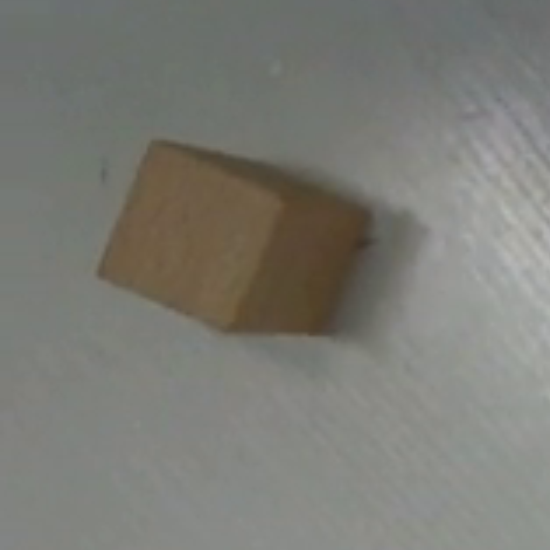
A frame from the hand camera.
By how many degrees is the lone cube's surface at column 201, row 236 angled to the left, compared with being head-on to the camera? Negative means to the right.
34
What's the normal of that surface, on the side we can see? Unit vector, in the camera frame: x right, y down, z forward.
[-0.53, -0.05, -0.85]
